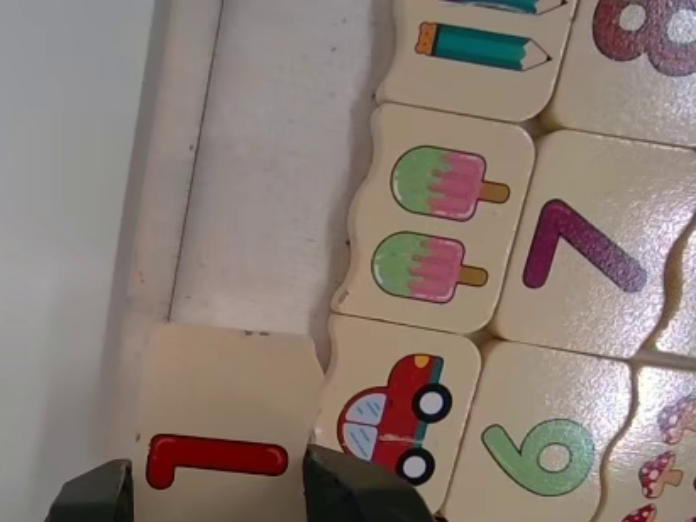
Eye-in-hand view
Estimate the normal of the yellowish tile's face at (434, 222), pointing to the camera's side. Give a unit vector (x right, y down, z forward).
x=0.26, y=0.00, z=-0.97
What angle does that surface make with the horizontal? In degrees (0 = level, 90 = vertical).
1°
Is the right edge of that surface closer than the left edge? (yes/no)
No
